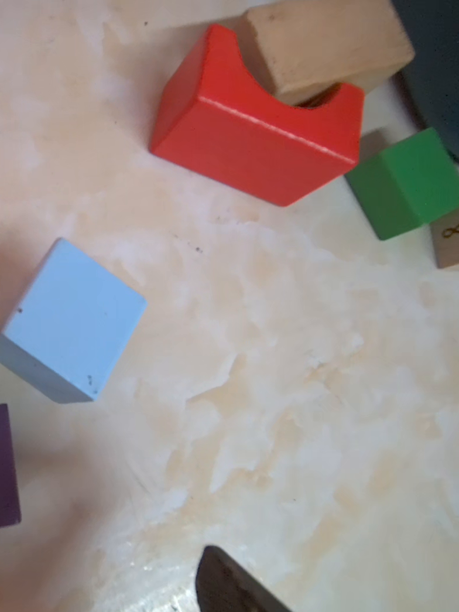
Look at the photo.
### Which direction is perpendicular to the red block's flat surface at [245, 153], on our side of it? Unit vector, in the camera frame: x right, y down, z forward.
[-0.13, 0.91, -0.39]

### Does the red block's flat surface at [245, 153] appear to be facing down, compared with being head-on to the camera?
yes

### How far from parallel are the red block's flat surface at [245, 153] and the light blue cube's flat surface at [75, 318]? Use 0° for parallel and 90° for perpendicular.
90°

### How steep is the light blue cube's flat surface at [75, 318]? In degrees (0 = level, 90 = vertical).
0°

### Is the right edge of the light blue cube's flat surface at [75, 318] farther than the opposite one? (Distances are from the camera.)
yes

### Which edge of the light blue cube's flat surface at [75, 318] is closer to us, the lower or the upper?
lower

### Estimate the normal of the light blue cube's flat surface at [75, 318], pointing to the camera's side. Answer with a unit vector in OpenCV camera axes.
[0.62, -0.23, -0.75]

